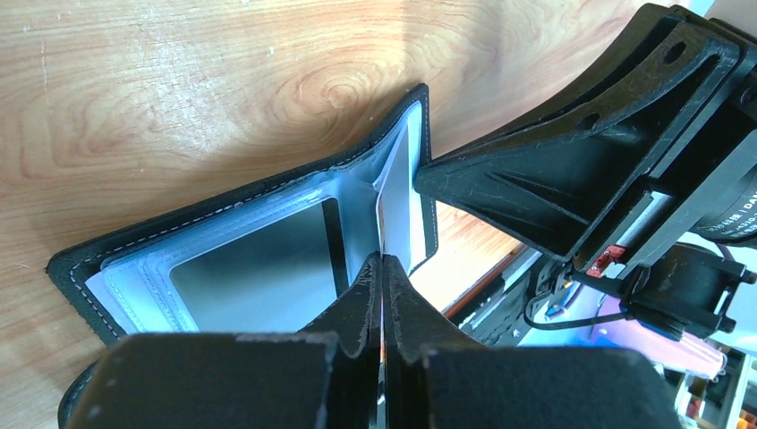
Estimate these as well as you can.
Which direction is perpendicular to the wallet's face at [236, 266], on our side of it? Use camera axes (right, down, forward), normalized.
[0.66, 0.36, -0.66]
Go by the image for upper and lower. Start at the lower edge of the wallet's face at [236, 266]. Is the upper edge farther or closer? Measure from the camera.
Closer.
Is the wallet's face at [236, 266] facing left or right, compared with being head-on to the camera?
Right.
